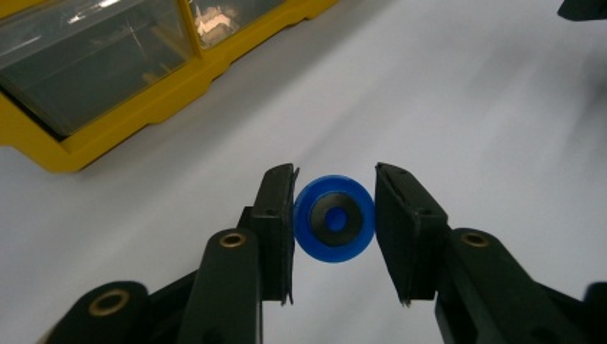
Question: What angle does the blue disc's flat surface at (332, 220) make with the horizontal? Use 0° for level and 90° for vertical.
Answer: 31°

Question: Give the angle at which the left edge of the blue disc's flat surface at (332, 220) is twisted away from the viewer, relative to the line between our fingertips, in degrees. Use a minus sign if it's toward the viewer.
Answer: -5

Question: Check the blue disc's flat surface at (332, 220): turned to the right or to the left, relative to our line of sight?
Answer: right

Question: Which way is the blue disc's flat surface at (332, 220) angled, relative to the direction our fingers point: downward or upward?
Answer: up

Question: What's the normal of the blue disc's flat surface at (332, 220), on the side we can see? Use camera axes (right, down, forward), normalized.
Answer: (0.08, 0.04, -1.00)

